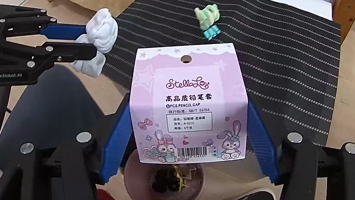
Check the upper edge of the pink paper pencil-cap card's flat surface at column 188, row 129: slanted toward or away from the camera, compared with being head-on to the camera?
toward the camera
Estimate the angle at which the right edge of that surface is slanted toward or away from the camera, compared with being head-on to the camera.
0 degrees
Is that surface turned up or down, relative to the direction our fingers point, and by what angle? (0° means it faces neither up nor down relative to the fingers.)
7 degrees up
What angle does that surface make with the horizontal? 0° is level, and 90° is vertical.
50 degrees
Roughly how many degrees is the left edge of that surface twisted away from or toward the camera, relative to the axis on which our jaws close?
1 degree away from the camera
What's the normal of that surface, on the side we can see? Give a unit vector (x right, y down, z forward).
(-0.06, 0.39, -0.92)
